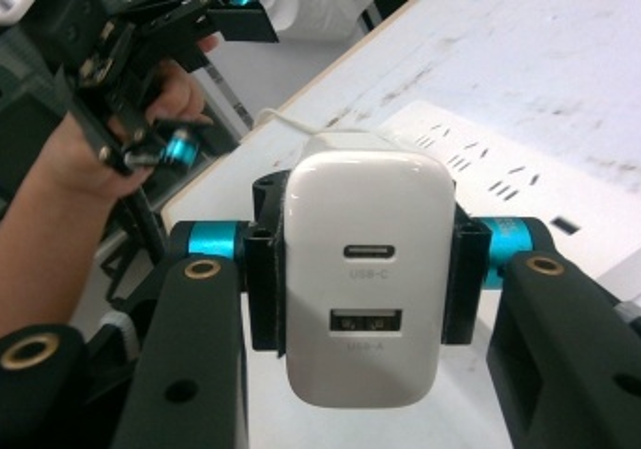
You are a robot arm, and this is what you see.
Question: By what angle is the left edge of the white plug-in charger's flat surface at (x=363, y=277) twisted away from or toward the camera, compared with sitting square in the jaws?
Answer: 2° away from the camera

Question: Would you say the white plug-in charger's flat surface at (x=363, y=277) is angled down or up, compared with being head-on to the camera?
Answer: down

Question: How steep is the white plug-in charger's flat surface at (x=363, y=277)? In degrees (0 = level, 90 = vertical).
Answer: 68°

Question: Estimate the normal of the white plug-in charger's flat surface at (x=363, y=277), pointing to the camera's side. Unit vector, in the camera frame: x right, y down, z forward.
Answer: [-0.03, 0.25, -0.97]

